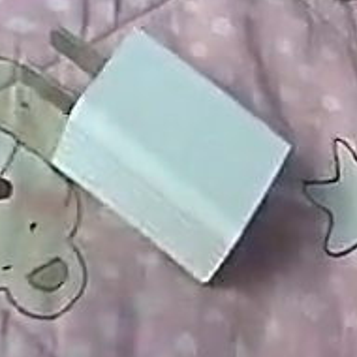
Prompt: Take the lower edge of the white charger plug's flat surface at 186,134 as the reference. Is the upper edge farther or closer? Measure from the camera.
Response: Farther

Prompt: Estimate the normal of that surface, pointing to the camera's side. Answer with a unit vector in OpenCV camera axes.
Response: [0.31, -0.52, -0.80]

